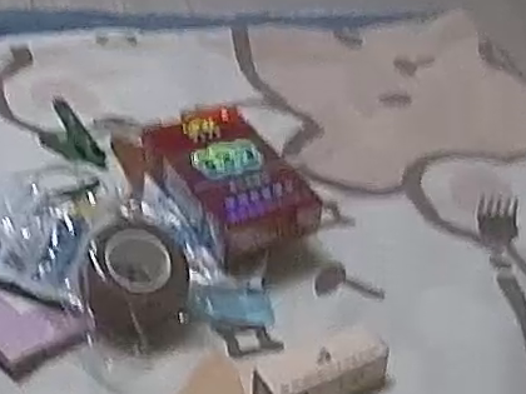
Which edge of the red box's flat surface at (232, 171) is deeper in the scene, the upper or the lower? upper
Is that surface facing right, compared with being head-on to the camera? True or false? true
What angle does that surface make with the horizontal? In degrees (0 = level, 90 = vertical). 8°
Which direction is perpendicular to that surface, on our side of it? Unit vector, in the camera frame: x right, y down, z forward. x=0.12, y=-0.76, z=-0.64
